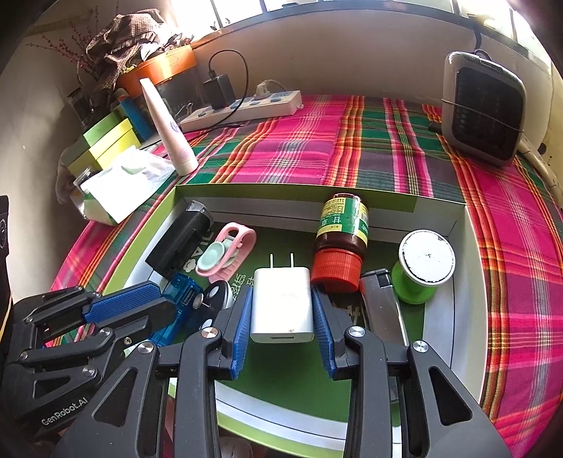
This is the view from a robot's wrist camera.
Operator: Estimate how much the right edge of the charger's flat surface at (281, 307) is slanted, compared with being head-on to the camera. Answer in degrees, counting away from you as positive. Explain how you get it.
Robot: Normal (right, down, forward): [-0.08, -0.66, -0.75]
Result: -5
